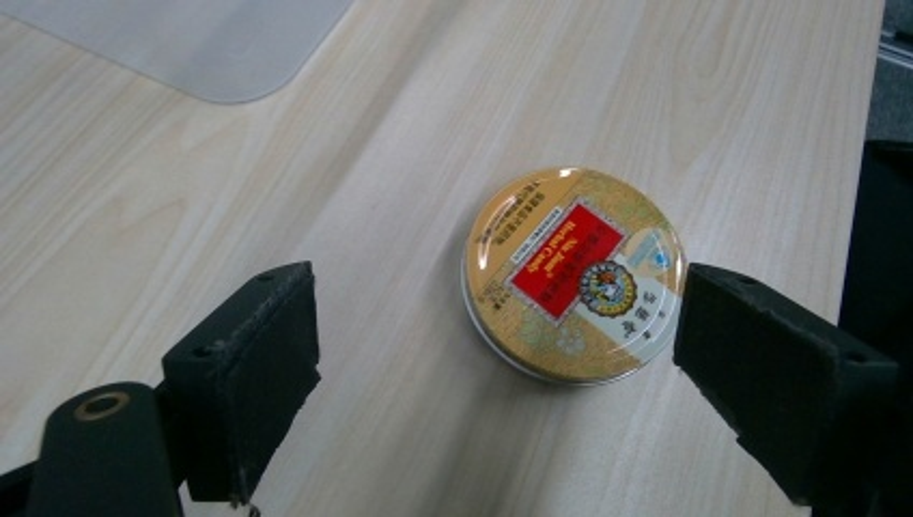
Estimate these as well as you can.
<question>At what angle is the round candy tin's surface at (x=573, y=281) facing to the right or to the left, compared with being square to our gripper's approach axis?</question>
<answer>2 deg right</answer>
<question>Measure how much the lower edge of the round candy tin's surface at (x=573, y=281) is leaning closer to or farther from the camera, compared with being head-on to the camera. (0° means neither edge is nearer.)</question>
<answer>19 deg closer</answer>
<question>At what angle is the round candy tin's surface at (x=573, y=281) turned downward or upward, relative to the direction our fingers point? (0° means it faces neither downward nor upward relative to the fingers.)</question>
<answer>39 deg up</answer>
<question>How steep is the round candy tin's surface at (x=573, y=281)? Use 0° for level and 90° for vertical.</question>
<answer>1 deg</answer>
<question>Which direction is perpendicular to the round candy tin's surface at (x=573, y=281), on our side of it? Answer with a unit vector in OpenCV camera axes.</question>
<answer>(0.03, -0.36, -0.93)</answer>
